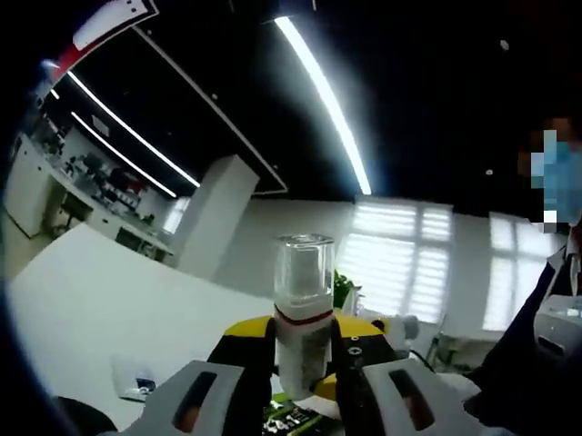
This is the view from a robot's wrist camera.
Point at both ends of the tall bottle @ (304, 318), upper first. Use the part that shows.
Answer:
(308, 234) and (298, 400)
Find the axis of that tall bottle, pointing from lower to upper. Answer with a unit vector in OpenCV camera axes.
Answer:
x=0.04, y=-1.00, z=0.06
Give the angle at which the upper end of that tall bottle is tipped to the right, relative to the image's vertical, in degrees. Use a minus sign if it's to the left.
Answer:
3
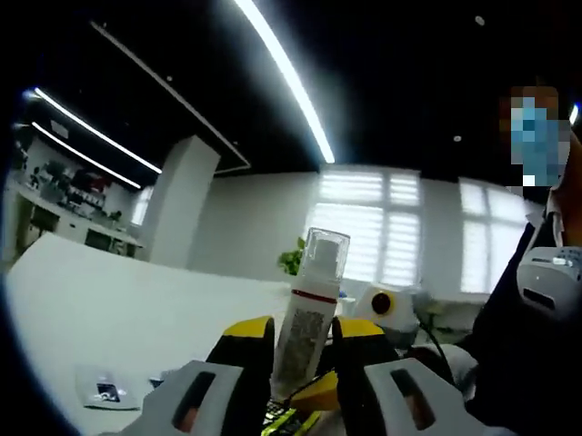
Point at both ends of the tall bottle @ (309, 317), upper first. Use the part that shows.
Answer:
(328, 230) and (285, 401)
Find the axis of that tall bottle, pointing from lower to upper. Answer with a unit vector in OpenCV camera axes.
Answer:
x=0.23, y=-0.95, z=0.22
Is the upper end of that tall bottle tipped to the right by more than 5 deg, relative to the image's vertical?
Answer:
Yes
